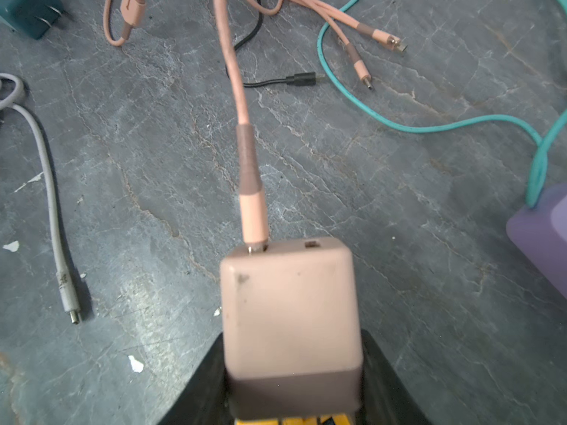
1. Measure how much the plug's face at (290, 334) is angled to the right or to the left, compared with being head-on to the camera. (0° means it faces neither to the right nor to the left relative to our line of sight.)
Right by 1°
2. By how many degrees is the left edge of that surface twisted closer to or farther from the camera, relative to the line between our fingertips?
Closer by 1°
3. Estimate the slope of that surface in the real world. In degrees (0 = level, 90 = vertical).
14°
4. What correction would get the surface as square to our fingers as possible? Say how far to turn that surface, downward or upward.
Turn it down by 29°
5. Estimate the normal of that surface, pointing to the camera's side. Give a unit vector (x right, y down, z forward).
[-0.01, 0.01, -1.00]
